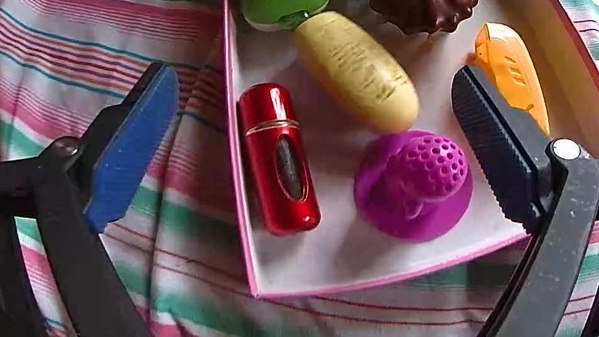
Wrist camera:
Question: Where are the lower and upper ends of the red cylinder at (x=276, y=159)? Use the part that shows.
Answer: (x=296, y=232) and (x=258, y=84)

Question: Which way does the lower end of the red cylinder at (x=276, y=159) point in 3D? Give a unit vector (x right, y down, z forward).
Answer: (0.25, 0.95, -0.21)

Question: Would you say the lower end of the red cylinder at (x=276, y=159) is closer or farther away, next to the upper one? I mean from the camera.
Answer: closer

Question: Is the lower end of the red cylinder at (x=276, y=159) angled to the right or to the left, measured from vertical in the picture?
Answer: right

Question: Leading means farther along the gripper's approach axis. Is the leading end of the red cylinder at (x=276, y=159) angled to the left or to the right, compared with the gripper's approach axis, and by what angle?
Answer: 17 degrees left

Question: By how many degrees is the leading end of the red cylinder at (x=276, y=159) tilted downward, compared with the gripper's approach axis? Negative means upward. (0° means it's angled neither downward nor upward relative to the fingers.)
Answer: -31

